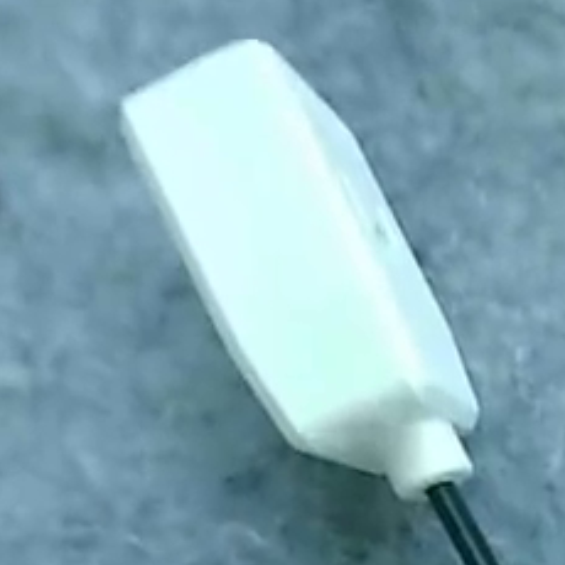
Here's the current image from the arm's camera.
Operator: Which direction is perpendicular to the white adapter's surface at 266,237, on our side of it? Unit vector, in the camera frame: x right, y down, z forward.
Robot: (-0.36, -0.29, -0.89)
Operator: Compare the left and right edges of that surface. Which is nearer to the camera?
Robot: right
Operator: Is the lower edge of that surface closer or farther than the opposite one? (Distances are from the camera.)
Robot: closer
